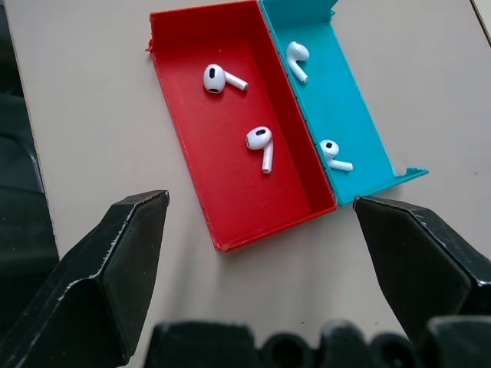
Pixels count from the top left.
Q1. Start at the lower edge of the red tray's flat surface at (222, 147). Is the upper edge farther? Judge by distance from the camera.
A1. Yes

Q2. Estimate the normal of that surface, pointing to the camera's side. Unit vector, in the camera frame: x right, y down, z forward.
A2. x=0.20, y=-0.22, z=-0.95

